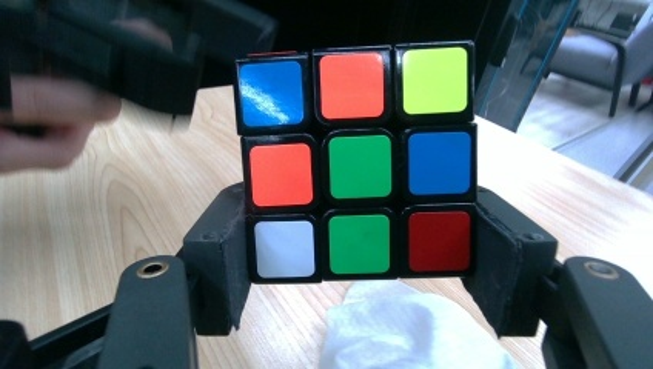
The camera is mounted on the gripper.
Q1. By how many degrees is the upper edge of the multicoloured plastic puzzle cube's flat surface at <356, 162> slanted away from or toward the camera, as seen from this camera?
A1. 4° toward

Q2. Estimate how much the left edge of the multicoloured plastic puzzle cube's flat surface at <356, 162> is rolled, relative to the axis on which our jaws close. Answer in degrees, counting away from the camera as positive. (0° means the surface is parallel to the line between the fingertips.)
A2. 1

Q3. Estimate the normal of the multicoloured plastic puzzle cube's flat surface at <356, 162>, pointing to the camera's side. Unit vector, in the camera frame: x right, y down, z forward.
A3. [-0.01, 0.13, -0.99]

